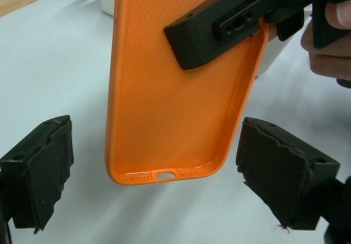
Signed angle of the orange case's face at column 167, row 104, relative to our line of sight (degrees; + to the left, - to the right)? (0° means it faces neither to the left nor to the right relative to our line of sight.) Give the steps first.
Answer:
Normal (right, down, forward): x=0.40, y=0.44, z=-0.81
Result: -24
